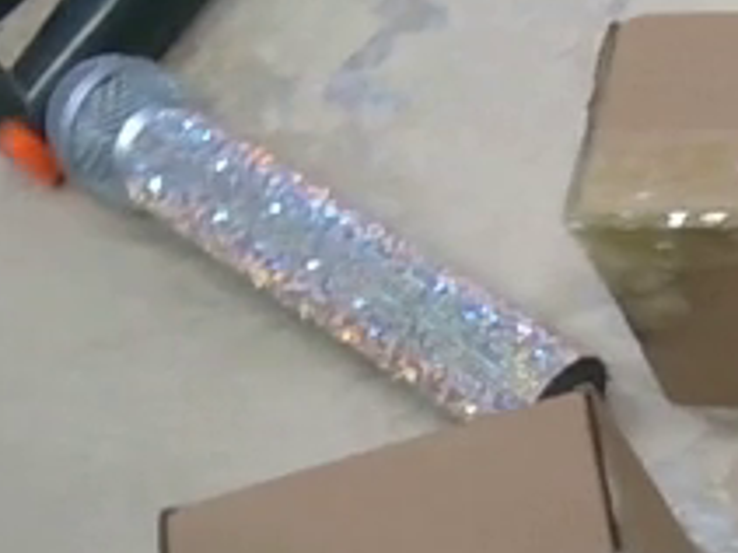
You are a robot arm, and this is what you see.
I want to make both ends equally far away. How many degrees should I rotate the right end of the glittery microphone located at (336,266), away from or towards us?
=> Turn it 43 deg away from us
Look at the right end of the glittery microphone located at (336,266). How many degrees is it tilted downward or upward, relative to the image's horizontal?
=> 33 deg down
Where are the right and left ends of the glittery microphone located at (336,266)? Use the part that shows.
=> (579,425) and (58,84)
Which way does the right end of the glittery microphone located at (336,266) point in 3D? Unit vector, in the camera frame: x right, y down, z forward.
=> (0.65, 0.41, -0.64)
